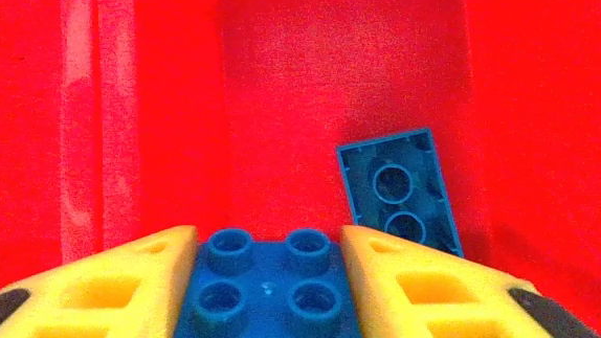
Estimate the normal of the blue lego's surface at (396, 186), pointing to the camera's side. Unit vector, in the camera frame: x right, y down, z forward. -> x=-0.09, y=0.09, z=-0.99
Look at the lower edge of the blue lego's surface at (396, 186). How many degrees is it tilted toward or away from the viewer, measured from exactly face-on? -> Away from the viewer by 7 degrees.
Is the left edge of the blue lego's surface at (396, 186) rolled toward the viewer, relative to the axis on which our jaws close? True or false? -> False.
